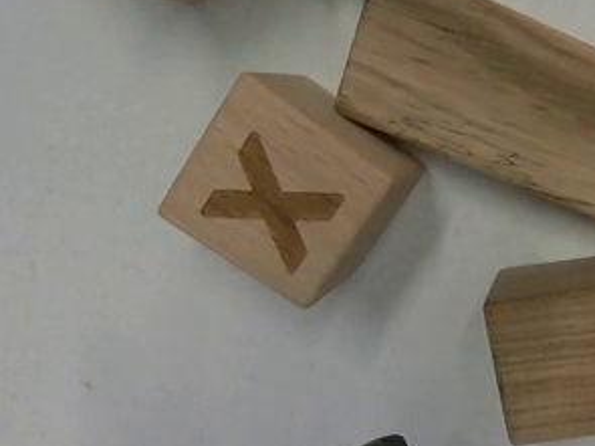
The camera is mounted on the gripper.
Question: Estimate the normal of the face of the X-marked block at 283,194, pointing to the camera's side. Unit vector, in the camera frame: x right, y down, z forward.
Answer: [-0.32, 0.15, -0.94]

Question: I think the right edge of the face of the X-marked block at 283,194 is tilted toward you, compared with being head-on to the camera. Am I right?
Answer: yes

